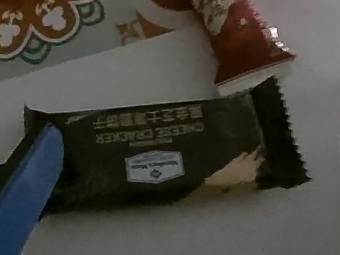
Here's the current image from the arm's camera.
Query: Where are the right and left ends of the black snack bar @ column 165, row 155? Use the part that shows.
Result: column 297, row 127 and column 31, row 173
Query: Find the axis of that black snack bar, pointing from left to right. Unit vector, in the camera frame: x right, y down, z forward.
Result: [0.98, -0.18, 0.09]
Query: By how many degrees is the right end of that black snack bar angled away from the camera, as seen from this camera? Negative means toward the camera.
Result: 4
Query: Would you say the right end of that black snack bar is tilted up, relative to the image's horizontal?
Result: yep
